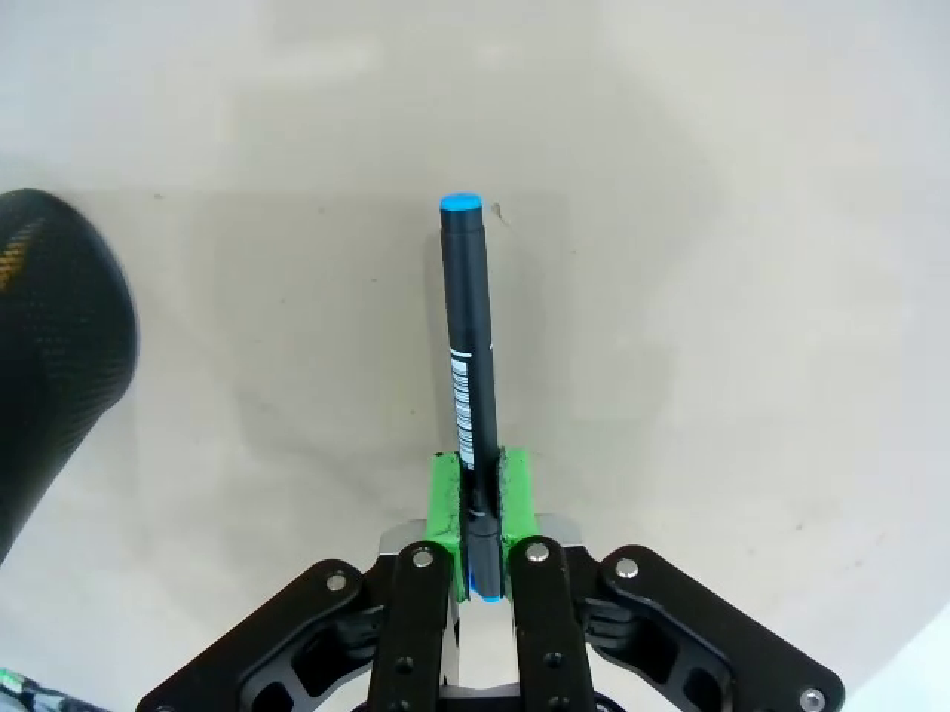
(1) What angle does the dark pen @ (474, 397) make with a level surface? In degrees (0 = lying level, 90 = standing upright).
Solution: 6 deg
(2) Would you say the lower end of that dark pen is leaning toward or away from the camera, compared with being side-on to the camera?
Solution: away
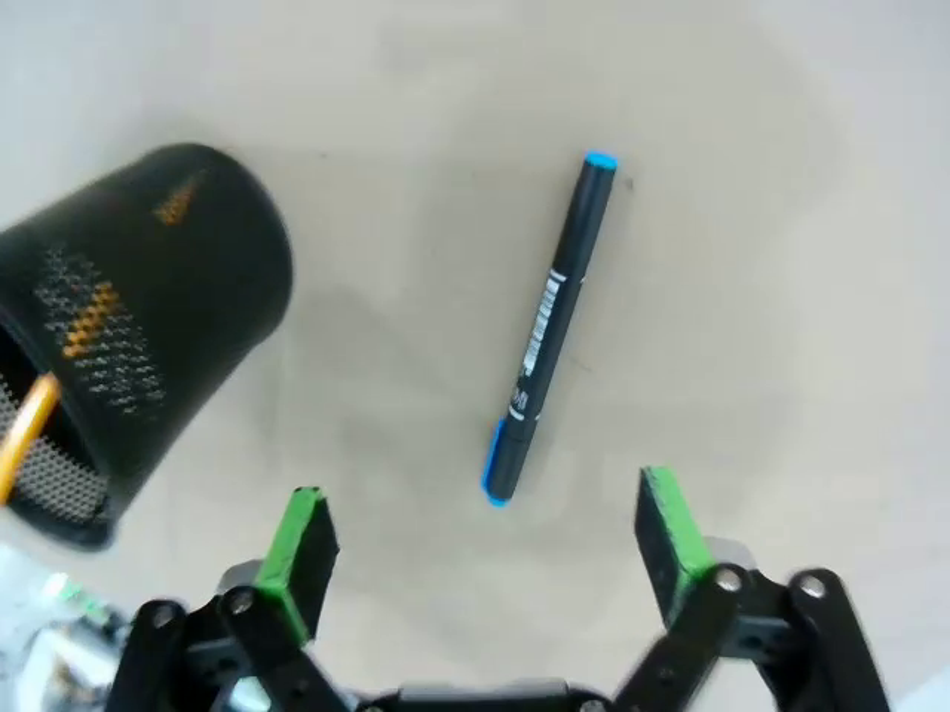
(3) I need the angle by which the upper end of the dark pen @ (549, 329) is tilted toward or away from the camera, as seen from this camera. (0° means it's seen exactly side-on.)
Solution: 30 deg toward
